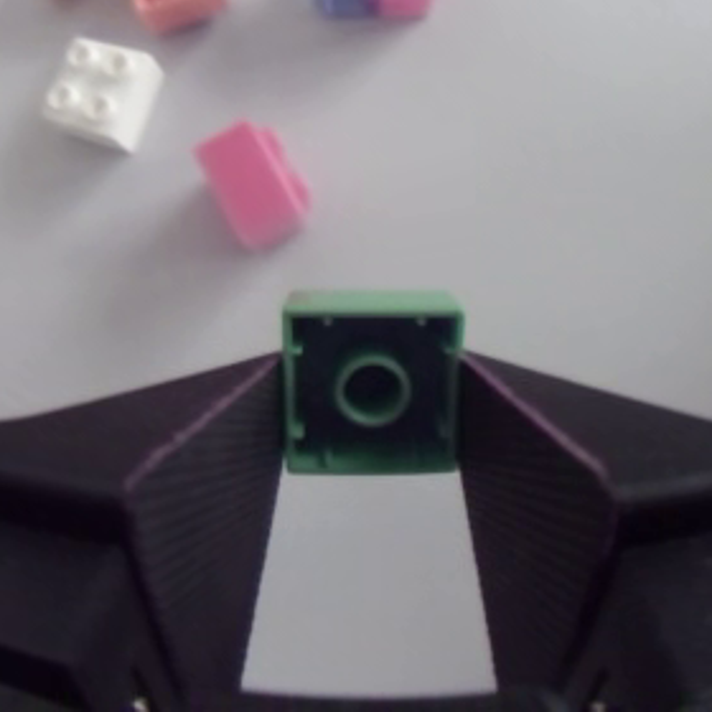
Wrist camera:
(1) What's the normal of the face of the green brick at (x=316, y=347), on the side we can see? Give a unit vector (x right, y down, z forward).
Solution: [-0.01, 0.25, -0.97]
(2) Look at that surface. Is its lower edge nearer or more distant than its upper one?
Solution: More distant.
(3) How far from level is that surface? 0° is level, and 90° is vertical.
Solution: 11°.
